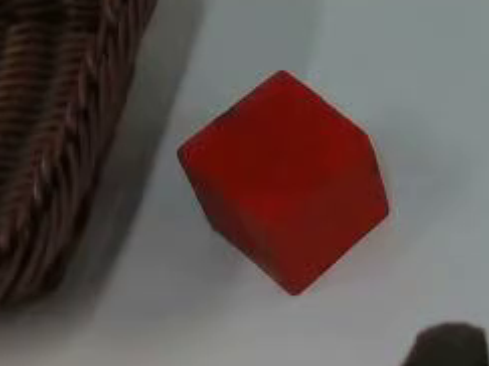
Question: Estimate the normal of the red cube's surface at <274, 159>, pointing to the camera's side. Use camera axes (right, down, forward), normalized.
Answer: (-0.19, -0.53, -0.82)

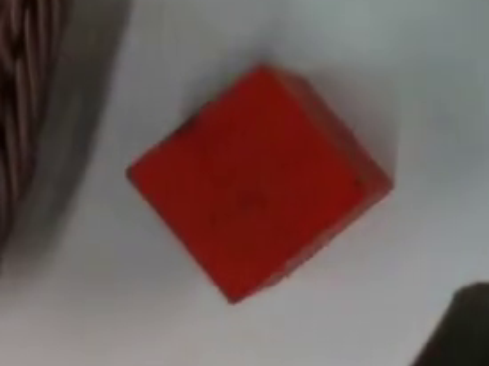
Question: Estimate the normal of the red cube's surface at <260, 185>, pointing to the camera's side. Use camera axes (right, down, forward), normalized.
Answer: (-0.25, 0.03, -0.97)

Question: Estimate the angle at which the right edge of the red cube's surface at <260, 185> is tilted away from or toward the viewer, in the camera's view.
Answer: 14 degrees toward

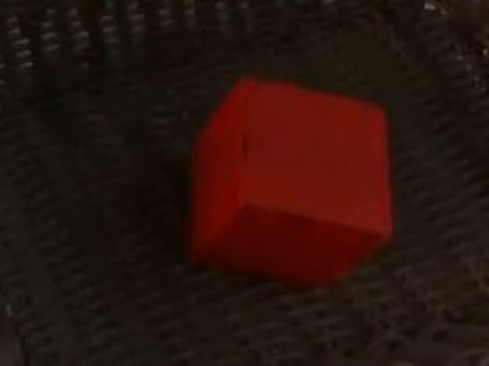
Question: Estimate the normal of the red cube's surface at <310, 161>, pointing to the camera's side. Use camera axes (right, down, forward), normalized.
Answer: (0.34, -0.46, -0.82)

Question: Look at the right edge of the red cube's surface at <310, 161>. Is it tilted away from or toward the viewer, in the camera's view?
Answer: away

